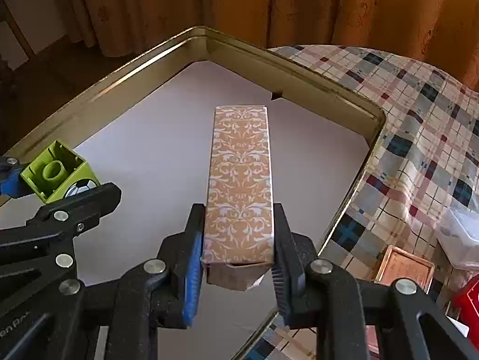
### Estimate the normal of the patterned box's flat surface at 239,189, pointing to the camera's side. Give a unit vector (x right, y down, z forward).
[-0.05, -0.52, -0.85]

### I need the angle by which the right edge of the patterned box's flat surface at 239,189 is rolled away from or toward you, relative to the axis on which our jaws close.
4 degrees toward me

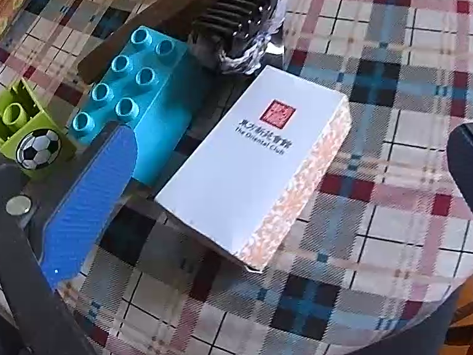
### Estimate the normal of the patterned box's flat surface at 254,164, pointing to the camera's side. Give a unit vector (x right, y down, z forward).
[-0.26, -0.37, -0.89]

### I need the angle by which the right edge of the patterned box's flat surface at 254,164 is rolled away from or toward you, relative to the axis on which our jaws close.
9 degrees toward me

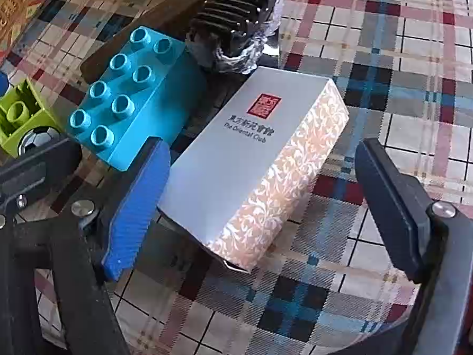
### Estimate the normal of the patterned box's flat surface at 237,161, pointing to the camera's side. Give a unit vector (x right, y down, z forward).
[-0.34, -0.41, -0.85]

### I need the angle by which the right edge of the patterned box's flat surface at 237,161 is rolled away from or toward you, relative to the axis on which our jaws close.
17 degrees toward me

